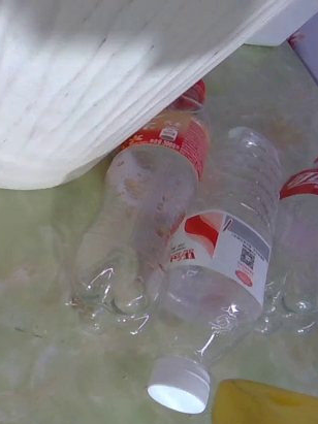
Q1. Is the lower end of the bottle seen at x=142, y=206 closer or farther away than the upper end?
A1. Closer

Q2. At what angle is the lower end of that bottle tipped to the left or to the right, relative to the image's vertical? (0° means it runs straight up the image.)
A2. Left by 24°

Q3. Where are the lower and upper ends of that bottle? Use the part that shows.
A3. x=91, y=318 and x=199, y=80

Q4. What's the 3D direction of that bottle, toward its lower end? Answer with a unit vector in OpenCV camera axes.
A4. x=-0.28, y=0.73, z=-0.63

